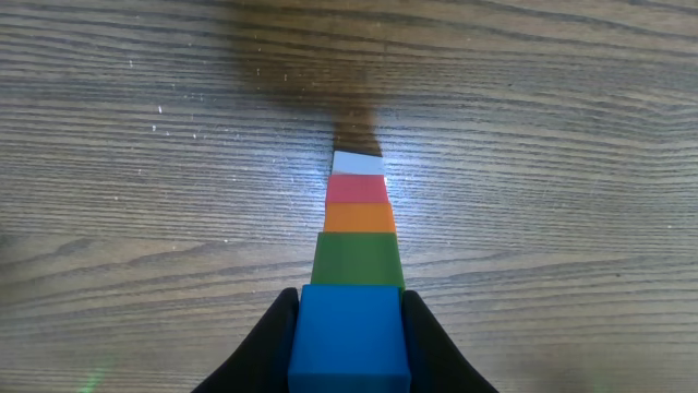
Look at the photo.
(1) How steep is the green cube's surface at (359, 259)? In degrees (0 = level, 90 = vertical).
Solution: 84 degrees
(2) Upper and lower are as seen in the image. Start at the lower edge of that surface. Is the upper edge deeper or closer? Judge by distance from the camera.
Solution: Deeper
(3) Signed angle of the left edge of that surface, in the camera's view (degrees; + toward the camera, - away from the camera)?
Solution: 2
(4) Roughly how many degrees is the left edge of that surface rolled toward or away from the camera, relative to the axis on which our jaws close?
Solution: Away from the camera by 1 degree
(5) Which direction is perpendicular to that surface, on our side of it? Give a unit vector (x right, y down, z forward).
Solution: (0.01, -0.84, -0.54)
